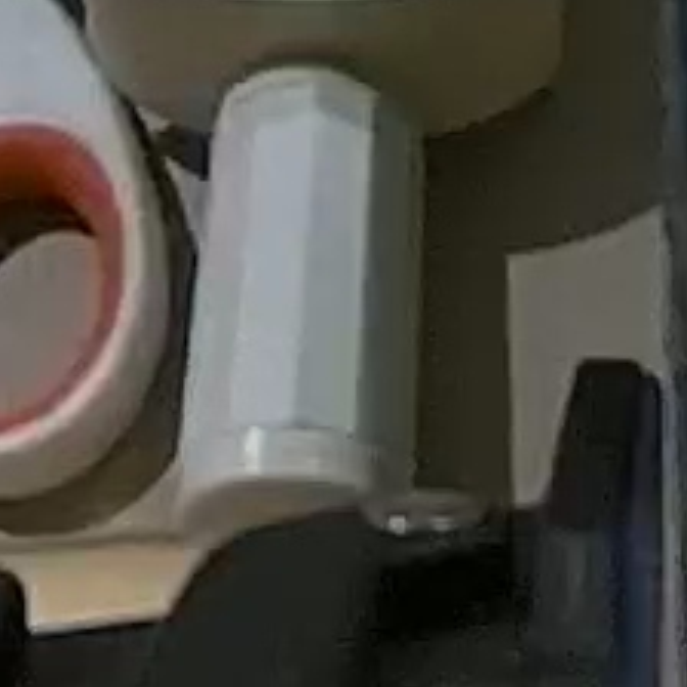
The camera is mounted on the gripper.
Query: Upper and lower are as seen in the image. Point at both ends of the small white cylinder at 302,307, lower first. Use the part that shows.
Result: 283,546 and 325,68
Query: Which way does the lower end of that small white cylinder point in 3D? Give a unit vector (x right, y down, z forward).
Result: x=-0.07, y=0.83, z=-0.55
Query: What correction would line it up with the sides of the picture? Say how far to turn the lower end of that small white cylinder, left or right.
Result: Turn it right by 5°
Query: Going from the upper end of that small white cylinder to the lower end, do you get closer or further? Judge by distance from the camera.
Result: Closer
